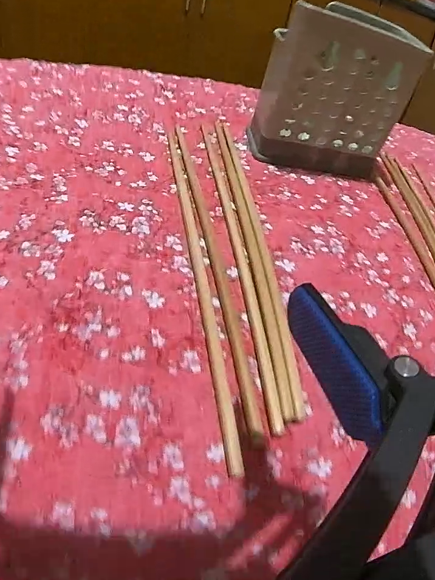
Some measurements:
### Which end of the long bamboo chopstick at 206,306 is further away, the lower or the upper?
upper

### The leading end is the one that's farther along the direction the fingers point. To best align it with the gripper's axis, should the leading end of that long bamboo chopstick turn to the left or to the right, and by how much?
turn it right by 3°

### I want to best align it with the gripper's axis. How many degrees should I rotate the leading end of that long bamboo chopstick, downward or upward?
turn it down by 26°

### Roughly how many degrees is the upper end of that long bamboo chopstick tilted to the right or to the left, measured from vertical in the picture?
left by 11°

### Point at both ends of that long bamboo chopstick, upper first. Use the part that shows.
169,132 and 235,478

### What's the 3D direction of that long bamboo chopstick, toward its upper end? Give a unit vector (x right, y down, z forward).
x=-0.20, y=-0.84, z=0.51

